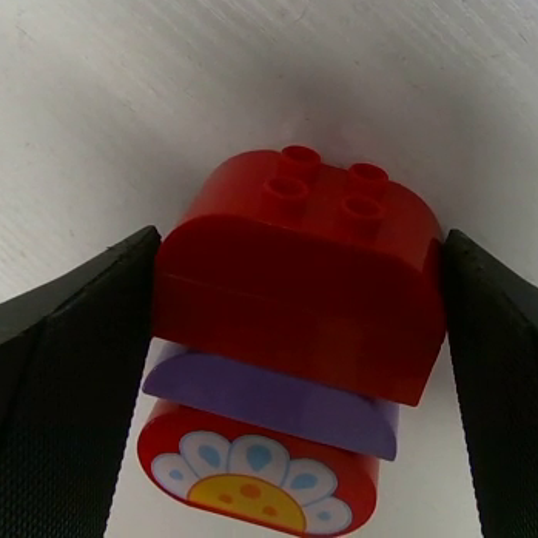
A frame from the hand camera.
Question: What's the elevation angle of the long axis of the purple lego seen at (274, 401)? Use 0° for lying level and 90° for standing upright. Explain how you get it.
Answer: Ends: right (399, 436); left (150, 365)
Axis, left to right (right, down, forward): (0.96, 0.27, -0.10)
Up: (-0.25, 0.56, -0.79)
Result: 1 deg

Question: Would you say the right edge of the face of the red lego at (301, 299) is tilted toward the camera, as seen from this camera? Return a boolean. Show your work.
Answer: Normal (right, down, forward): (-0.17, 0.57, -0.81)
Result: true

